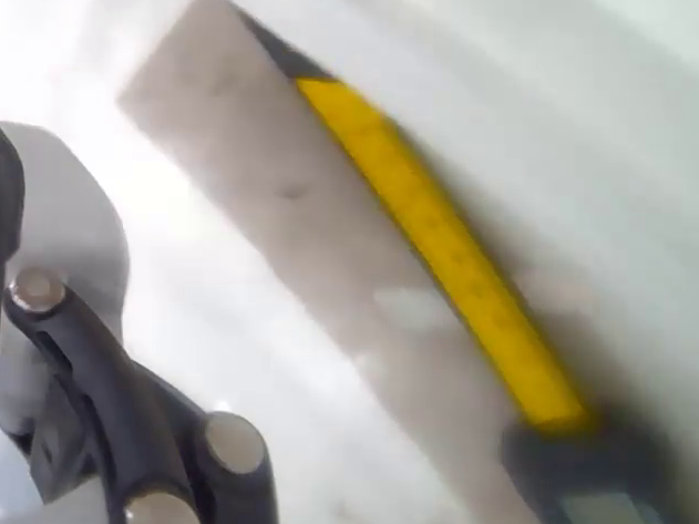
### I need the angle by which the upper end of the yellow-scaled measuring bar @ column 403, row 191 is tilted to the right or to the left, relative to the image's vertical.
To the left by 37 degrees.

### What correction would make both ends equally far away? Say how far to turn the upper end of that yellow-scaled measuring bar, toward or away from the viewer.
Turn it away from the viewer by 9 degrees.

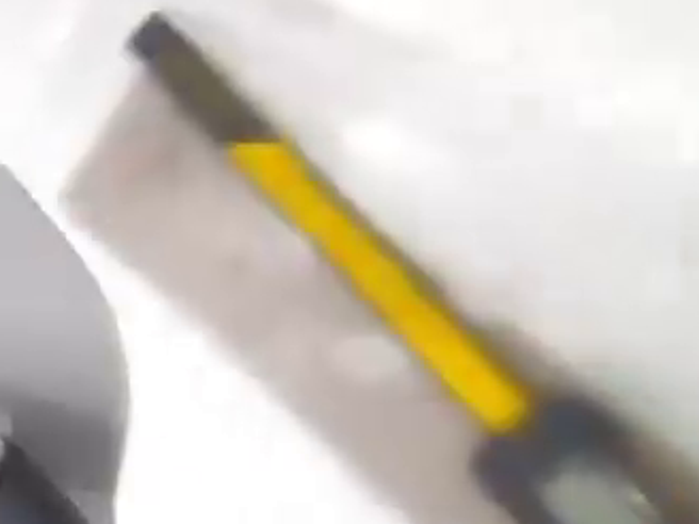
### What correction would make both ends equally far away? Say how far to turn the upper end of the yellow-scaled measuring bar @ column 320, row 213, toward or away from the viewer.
Turn it toward the viewer by 16 degrees.

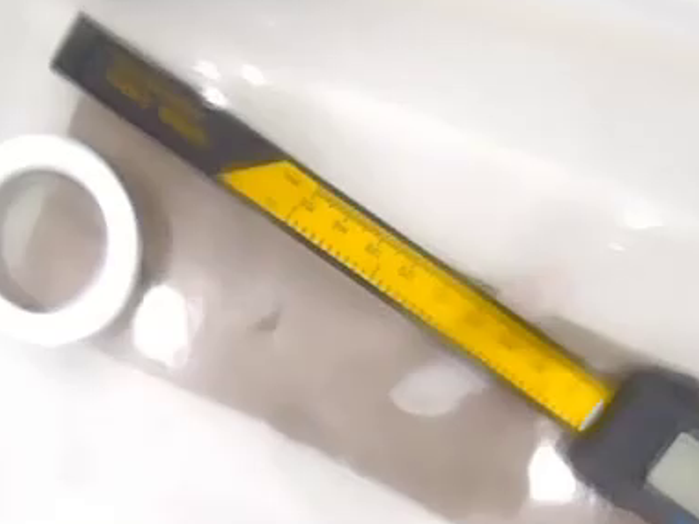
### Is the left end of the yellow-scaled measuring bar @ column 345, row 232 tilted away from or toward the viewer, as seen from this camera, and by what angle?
Away from the viewer by 8 degrees.

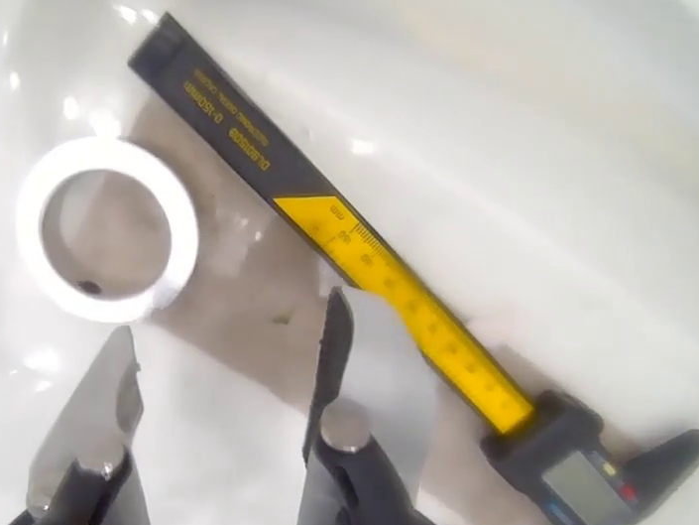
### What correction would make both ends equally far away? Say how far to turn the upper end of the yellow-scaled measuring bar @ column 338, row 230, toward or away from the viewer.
Turn it away from the viewer by 19 degrees.

